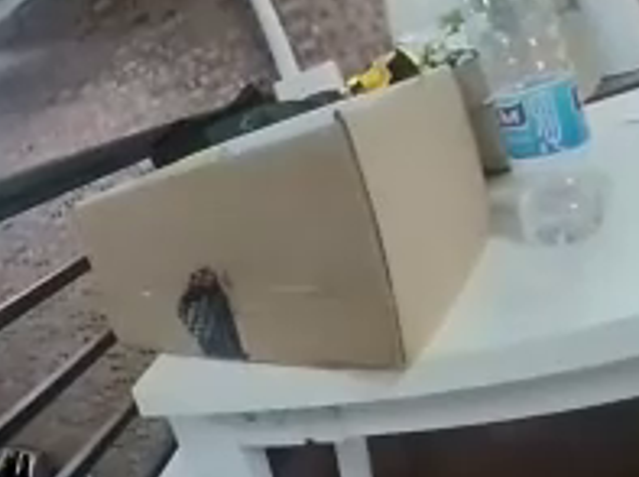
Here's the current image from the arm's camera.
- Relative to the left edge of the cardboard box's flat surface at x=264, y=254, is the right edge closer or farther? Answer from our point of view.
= Closer
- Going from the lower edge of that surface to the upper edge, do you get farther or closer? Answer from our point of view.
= Closer
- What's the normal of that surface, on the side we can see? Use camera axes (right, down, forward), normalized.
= (-0.41, 0.39, -0.83)
